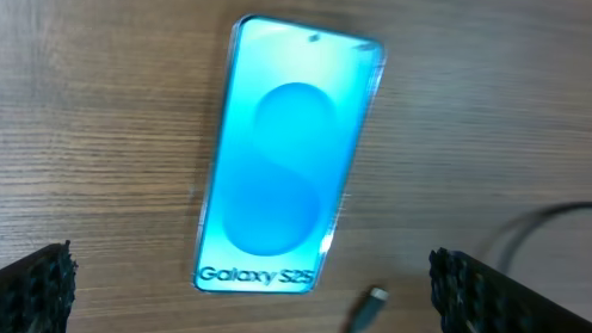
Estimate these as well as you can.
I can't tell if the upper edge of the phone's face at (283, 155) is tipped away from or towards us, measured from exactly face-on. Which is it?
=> Towards
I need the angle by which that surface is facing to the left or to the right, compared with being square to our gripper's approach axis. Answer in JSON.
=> {"direction": "right", "degrees": 11}
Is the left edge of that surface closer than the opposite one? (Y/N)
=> Y
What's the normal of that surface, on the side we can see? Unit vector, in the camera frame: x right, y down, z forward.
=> [0.27, 0.41, -0.87]
